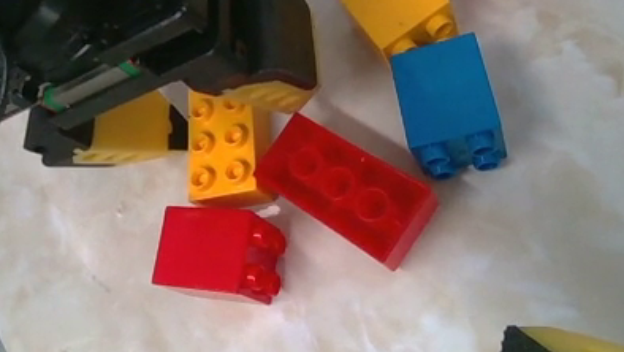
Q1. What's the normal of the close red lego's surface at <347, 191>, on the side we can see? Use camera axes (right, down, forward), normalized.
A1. (-0.36, -0.27, -0.89)

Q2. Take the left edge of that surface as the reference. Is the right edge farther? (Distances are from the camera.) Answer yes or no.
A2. no

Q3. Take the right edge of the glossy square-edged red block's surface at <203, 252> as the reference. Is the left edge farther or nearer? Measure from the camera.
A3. farther

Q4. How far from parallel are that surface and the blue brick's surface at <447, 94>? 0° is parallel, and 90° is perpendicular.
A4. 1 deg

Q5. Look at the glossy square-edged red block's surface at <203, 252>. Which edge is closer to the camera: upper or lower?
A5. the lower edge

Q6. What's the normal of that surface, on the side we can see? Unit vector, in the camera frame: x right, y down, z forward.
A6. (-0.33, -0.29, -0.90)

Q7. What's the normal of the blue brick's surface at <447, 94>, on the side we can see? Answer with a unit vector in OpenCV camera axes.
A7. (-0.34, -0.30, -0.89)

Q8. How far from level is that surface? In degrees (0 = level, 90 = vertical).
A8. 1 deg

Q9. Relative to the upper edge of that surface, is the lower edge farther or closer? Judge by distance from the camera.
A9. closer

